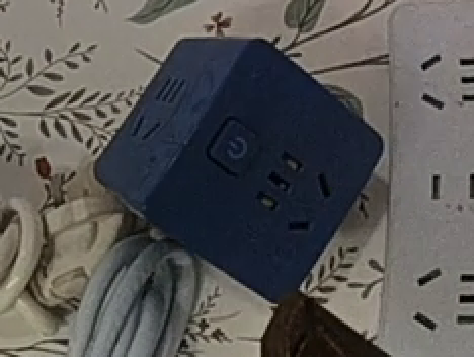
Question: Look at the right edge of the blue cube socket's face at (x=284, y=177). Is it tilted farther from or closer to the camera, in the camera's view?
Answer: farther

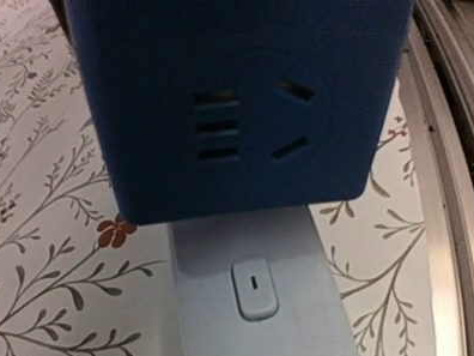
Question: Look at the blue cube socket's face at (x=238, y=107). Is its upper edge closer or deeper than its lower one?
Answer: closer

